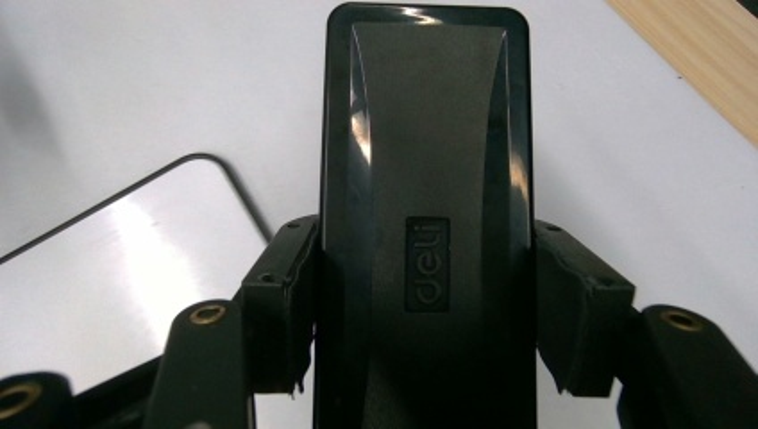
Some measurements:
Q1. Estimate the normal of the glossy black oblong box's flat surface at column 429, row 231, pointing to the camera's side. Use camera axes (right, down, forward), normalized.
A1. x=0.00, y=-0.09, z=-1.00

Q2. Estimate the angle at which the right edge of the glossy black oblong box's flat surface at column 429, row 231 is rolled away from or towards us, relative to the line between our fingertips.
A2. 0°.

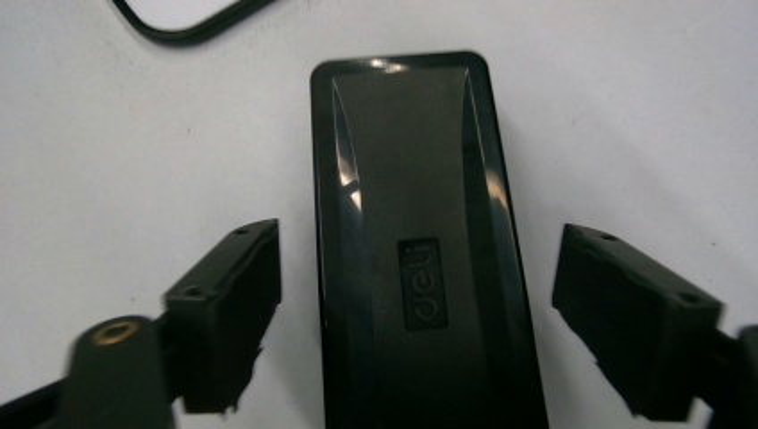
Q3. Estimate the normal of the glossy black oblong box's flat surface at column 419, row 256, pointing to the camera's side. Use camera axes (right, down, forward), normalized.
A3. x=-0.03, y=-0.25, z=-0.97

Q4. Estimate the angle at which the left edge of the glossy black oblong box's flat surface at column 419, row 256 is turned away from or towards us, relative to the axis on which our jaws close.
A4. Away by 2°.

